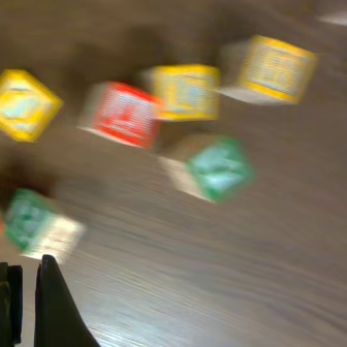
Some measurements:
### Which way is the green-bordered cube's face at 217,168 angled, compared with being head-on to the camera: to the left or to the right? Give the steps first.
Normal (right, down, forward): [0.47, 0.17, -0.86]
Result: right

